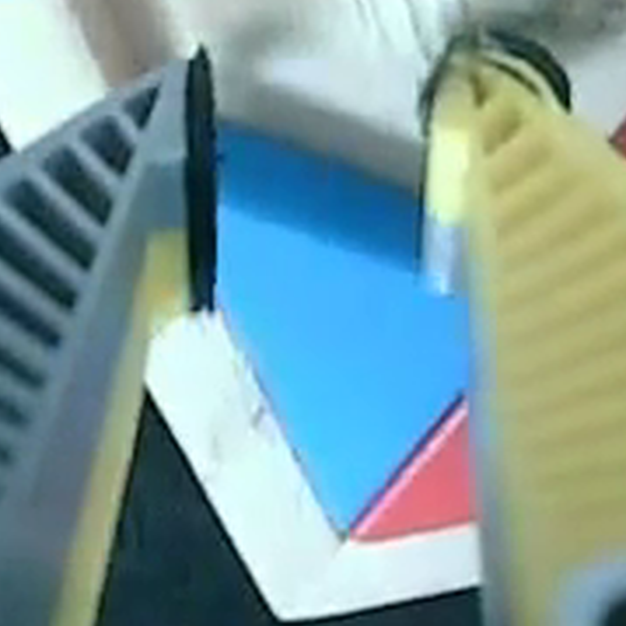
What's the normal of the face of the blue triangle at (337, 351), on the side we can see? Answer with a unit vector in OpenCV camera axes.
(-0.01, 0.75, -0.66)
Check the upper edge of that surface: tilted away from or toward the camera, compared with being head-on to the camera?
Toward
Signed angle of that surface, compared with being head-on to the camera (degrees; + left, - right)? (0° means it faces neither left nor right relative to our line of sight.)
0
